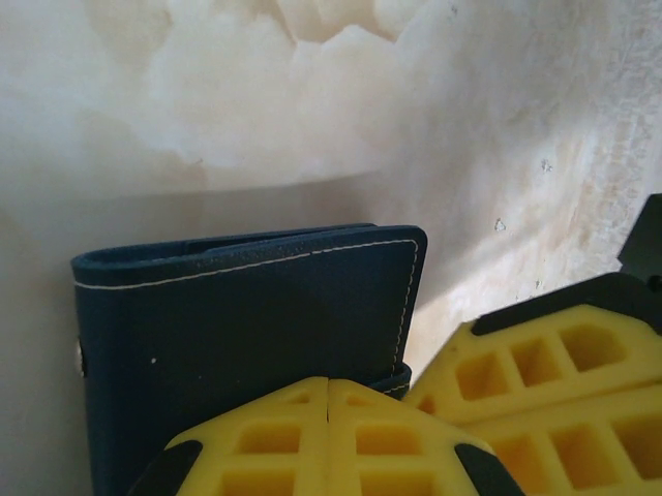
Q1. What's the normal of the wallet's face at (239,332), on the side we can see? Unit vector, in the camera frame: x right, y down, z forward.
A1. x=0.60, y=0.28, z=-0.75

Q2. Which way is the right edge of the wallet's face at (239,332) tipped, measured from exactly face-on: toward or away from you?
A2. Away.

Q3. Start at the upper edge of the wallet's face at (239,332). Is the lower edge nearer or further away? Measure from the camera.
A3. Further away.

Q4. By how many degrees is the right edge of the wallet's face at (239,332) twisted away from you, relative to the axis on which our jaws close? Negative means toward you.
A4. 37

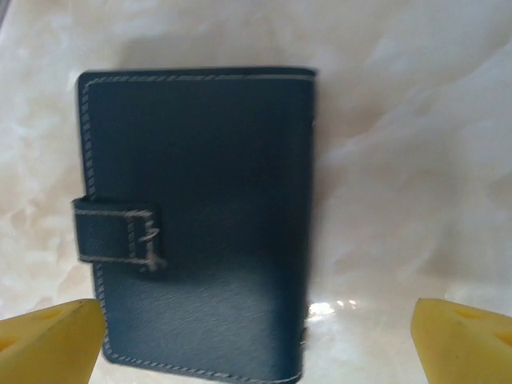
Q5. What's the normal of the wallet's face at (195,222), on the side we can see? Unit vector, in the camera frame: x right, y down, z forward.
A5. x=-0.13, y=0.17, z=-0.98

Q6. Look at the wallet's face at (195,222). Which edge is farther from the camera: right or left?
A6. Left.

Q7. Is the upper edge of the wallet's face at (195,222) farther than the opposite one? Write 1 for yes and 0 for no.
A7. 0

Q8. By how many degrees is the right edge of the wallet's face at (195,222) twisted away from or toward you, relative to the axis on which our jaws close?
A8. 8 degrees toward.

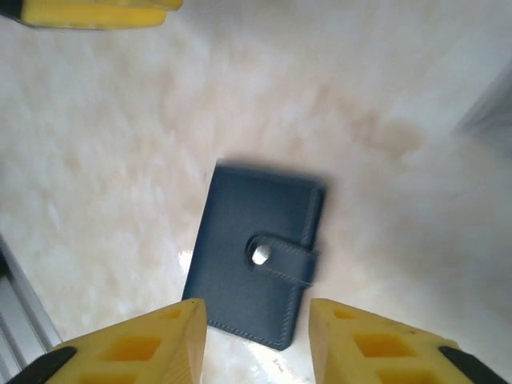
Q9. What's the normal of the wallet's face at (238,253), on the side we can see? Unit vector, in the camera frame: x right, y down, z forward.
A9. x=-0.31, y=-0.17, z=-0.93

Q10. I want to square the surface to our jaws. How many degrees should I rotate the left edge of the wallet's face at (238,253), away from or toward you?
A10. Turn it 18 degrees toward me.

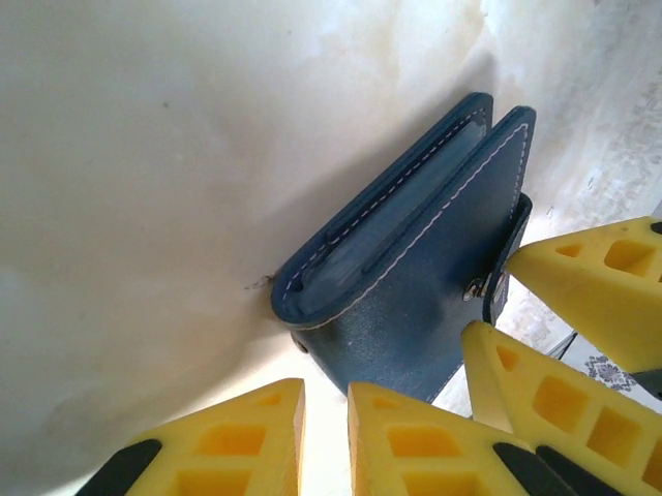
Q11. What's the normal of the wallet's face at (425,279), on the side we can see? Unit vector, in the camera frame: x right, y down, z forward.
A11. x=0.66, y=0.46, z=-0.59

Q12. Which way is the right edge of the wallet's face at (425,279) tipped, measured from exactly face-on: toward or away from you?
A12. Away.

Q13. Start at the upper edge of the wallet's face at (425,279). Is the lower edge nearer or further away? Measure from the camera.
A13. Further away.

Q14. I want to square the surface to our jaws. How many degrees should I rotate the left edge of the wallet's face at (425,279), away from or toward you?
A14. Turn it 41 degrees away from me.

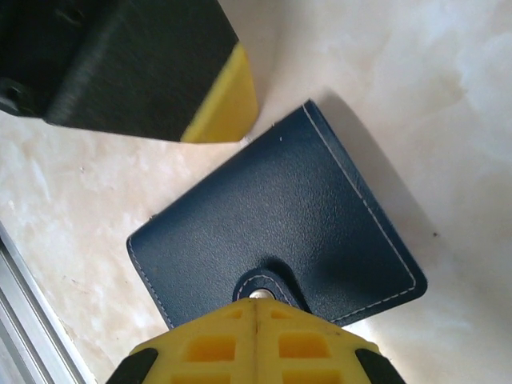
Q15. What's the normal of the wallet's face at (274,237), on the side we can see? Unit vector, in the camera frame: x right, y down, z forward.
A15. x=-0.38, y=0.07, z=-0.92

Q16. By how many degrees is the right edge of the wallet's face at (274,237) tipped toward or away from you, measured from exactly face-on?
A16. 19 degrees toward.

